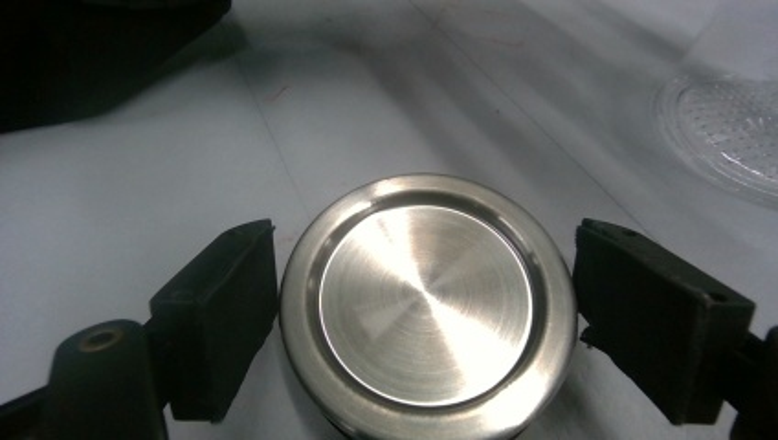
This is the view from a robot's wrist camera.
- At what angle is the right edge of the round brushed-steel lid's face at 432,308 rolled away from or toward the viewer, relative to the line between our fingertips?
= toward the viewer by 5°
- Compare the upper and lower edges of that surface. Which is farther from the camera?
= the upper edge
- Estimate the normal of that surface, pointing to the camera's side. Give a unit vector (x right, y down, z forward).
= [-0.07, -0.54, -0.84]
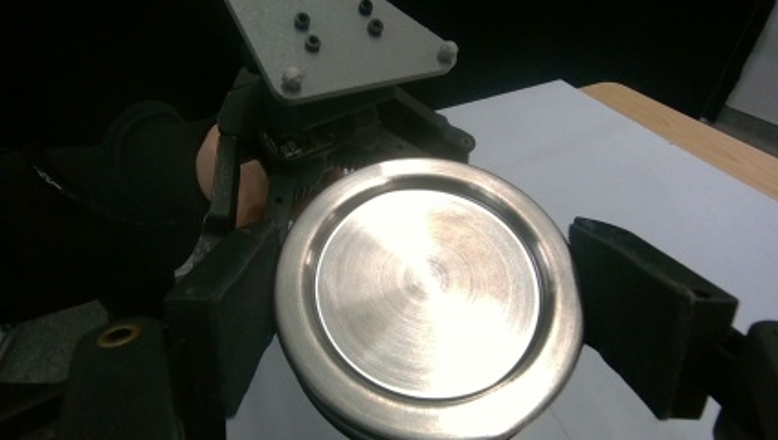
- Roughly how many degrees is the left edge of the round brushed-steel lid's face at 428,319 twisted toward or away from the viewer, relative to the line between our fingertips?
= away from the viewer by 1°
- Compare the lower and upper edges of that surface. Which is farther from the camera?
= the upper edge
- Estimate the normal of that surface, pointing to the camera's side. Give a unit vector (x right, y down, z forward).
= [0.00, -0.63, -0.77]
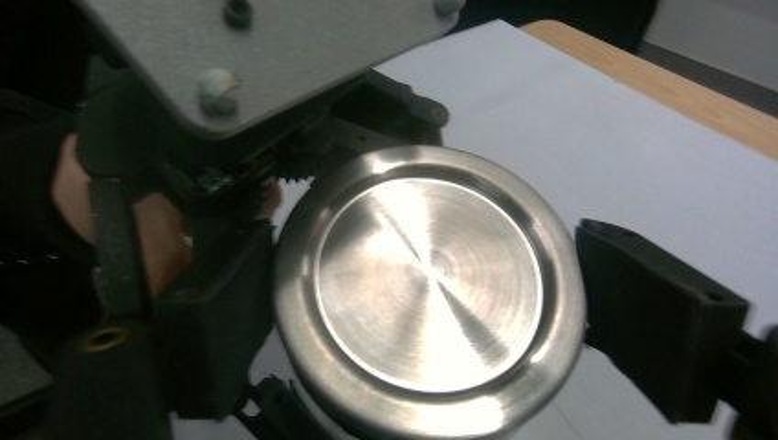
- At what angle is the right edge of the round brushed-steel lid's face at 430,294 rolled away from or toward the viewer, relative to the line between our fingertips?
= away from the viewer by 4°
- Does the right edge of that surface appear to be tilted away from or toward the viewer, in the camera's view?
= away from the viewer
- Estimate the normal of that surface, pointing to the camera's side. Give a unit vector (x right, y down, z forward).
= [0.08, -0.44, -0.90]
